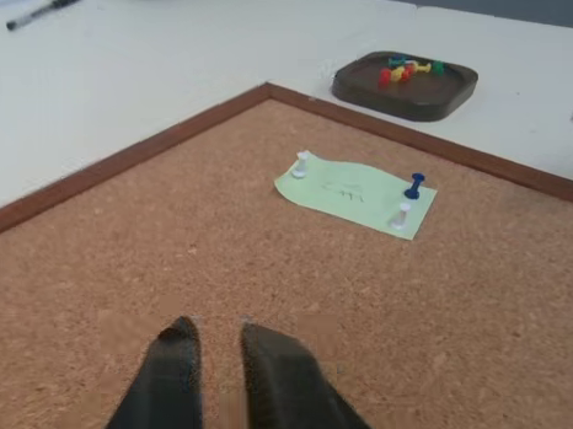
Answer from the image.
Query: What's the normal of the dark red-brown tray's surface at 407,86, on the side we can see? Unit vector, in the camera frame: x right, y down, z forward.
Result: x=0.12, y=-0.79, z=-0.60
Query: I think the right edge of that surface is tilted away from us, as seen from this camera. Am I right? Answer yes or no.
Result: Yes.
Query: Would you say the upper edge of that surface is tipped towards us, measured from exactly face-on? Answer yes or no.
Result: No.
